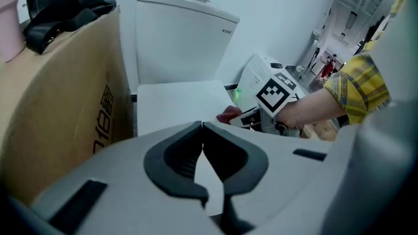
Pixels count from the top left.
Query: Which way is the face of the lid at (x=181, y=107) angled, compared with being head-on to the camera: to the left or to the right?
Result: right
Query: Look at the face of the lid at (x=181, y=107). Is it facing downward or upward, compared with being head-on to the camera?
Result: up
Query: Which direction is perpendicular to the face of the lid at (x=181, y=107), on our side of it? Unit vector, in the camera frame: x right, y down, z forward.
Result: x=0.39, y=-0.35, z=-0.85
